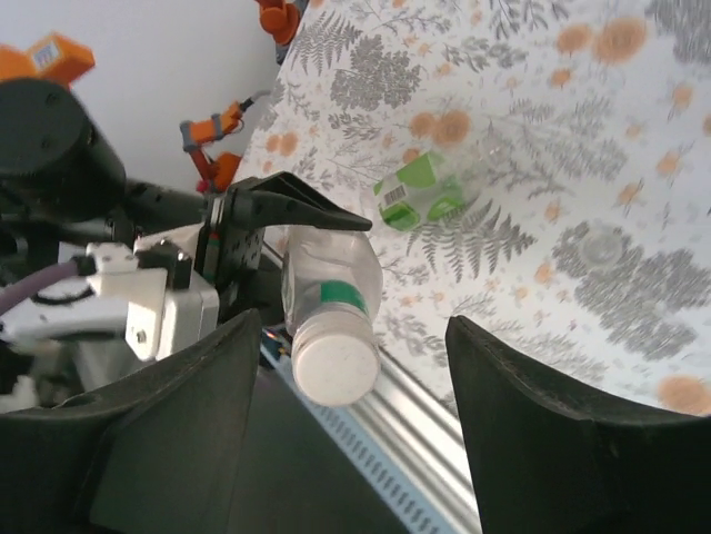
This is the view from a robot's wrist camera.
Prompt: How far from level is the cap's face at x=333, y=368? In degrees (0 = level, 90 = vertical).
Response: 50 degrees

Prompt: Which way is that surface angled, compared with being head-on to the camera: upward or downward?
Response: downward

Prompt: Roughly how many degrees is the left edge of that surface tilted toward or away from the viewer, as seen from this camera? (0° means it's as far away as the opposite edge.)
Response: 1 degree toward the viewer

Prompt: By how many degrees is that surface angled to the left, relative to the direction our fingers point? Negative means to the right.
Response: -5

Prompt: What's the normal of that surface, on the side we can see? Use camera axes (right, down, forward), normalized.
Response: x=0.06, y=0.29, z=-0.96

